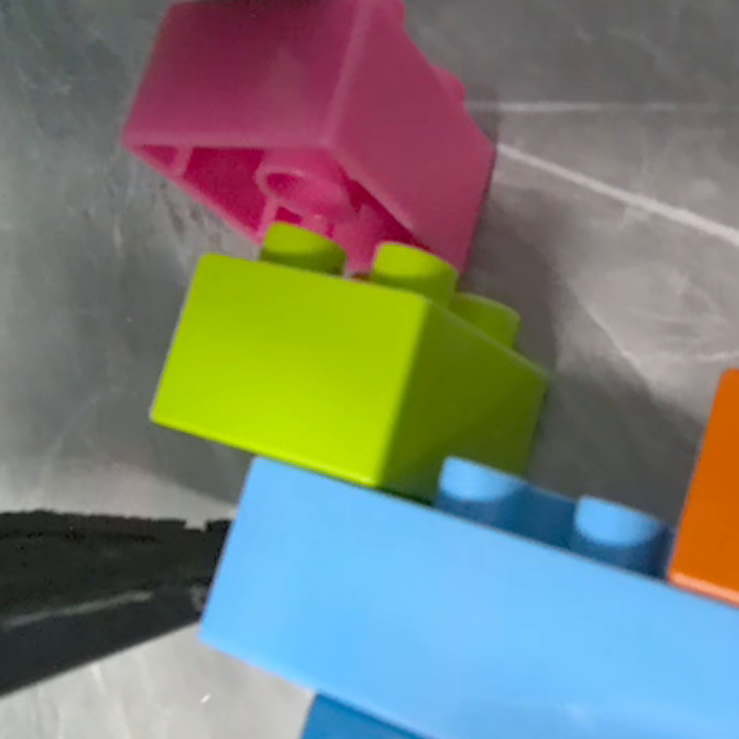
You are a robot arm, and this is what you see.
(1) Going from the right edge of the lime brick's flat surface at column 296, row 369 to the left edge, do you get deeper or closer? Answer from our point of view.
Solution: Deeper
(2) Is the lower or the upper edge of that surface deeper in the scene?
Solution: The upper edge
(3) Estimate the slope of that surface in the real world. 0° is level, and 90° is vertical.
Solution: 6 degrees
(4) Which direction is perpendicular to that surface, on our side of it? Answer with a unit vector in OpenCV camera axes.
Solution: [-0.49, -0.34, -0.80]
